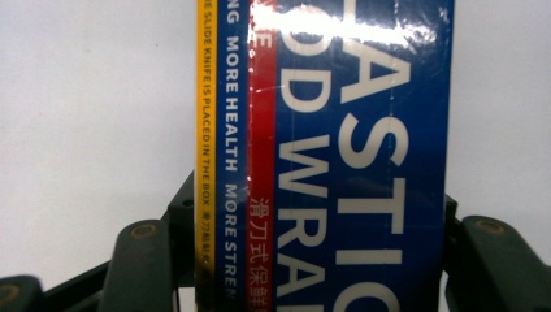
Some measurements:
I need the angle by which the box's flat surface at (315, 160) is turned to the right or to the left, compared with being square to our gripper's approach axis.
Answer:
0°.
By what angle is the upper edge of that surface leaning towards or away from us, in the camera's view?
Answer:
5° towards.
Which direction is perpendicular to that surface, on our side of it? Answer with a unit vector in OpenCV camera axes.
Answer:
x=0.01, y=0.06, z=-1.00
